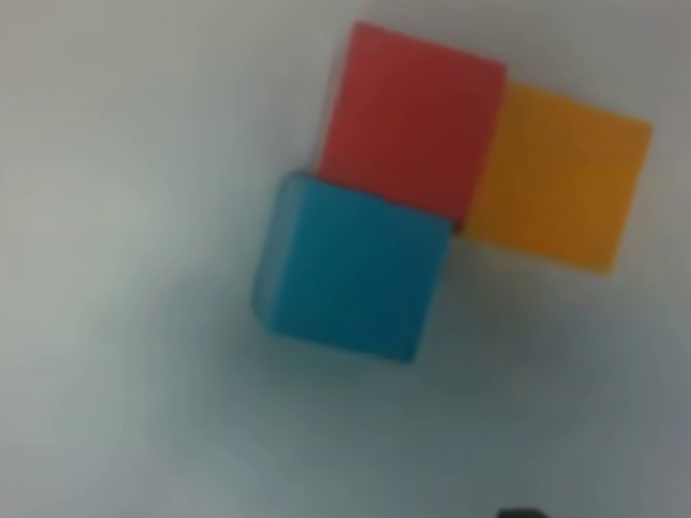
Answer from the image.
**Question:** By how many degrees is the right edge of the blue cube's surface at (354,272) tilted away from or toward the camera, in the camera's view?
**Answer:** away from the camera by 10°

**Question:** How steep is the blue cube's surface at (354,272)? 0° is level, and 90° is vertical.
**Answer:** 2°

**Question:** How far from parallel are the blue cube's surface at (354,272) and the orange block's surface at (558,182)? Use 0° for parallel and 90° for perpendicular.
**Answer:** 3°

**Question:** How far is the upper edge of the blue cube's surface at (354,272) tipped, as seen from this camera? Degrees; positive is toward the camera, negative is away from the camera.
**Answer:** 6

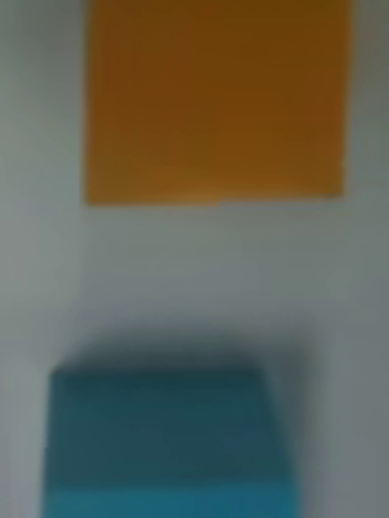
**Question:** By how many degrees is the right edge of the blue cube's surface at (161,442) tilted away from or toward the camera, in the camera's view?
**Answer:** away from the camera by 1°

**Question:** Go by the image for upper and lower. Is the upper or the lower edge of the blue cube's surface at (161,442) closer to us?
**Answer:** the lower edge

